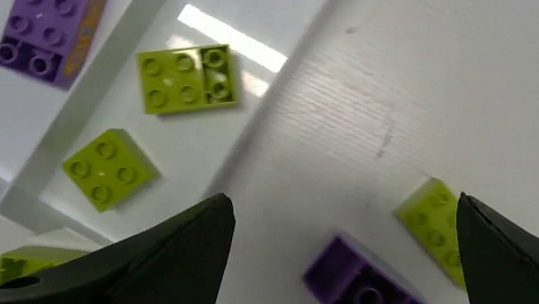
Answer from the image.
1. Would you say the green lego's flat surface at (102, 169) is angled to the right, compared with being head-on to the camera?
no
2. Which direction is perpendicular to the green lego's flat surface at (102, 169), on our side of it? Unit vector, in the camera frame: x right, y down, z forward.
[-0.08, 0.02, -1.00]
